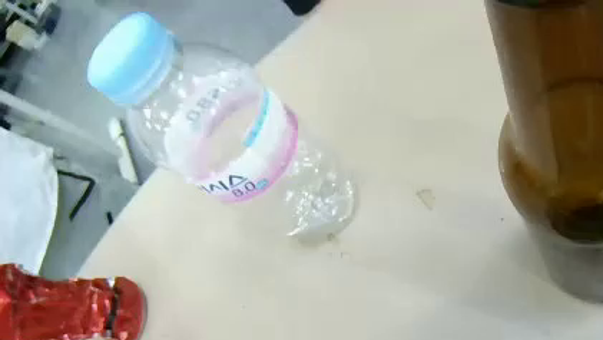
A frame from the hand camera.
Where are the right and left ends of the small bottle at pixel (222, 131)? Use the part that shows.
(344, 226) and (102, 39)
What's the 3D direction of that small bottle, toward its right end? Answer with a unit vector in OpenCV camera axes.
(0.52, 0.44, 0.73)
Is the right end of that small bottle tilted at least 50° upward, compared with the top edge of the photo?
No.
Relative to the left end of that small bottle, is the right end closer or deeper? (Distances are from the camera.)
Deeper.
